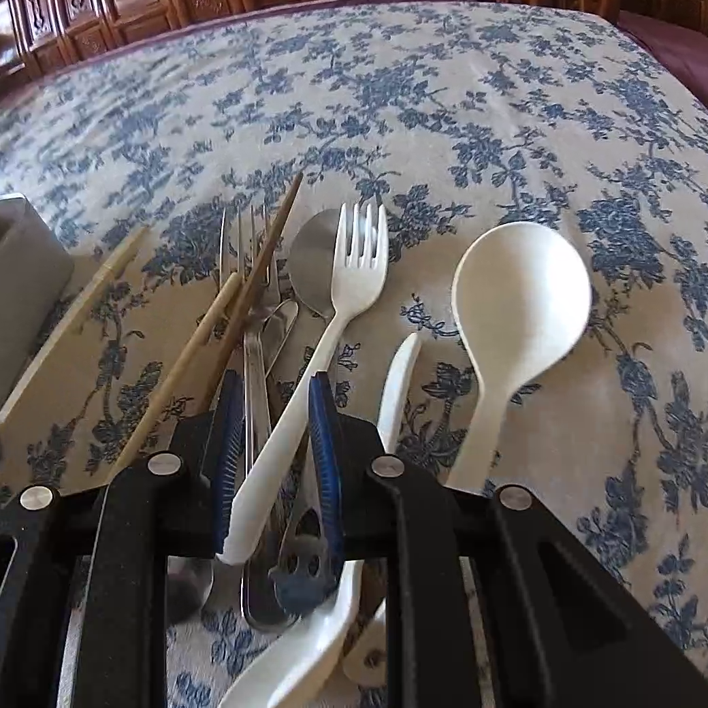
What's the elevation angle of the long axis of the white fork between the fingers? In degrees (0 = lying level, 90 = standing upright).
3°
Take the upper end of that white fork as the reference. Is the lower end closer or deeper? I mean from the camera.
closer
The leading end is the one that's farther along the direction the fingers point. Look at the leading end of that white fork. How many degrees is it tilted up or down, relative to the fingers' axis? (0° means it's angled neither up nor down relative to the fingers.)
38° up
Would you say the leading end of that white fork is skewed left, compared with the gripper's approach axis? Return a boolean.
false
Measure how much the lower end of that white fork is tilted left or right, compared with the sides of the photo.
24° left
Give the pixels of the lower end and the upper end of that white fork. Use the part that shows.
(225, 562) and (382, 206)
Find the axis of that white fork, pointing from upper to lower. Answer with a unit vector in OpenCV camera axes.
(-0.31, 0.82, -0.49)
